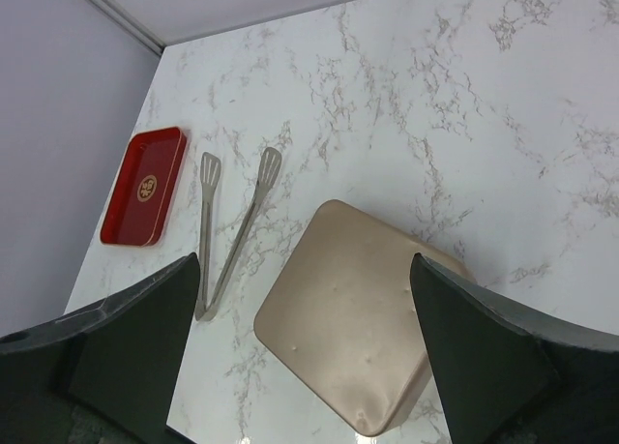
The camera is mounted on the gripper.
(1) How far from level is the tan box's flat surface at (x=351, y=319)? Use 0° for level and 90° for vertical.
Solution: 0°.
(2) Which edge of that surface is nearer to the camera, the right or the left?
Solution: The right edge.
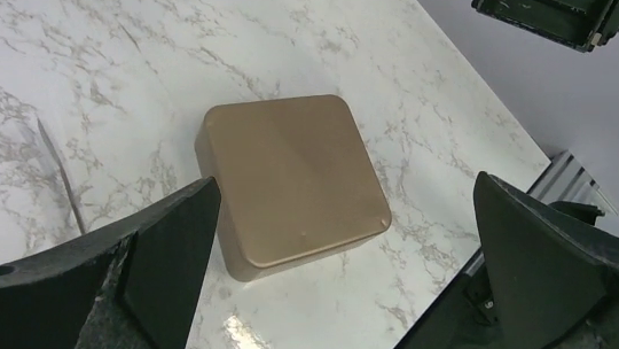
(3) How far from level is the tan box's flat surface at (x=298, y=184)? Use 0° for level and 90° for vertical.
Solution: 0°.
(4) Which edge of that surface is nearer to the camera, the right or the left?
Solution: The left edge.
